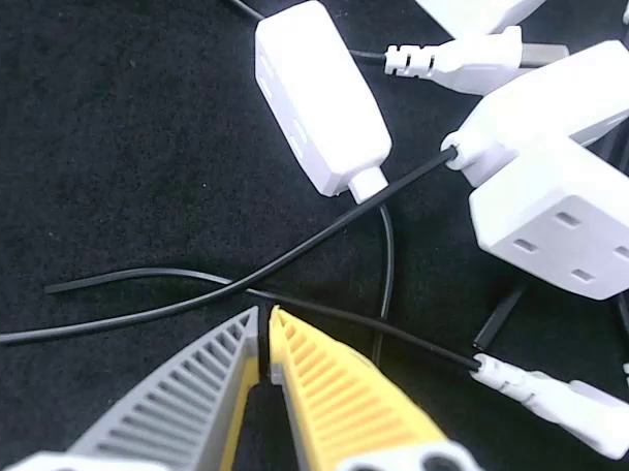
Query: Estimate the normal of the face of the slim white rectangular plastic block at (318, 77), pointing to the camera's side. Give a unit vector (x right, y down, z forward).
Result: [0.10, -0.12, -0.99]
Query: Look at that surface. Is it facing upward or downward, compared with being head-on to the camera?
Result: up
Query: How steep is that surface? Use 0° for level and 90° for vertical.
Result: 3°
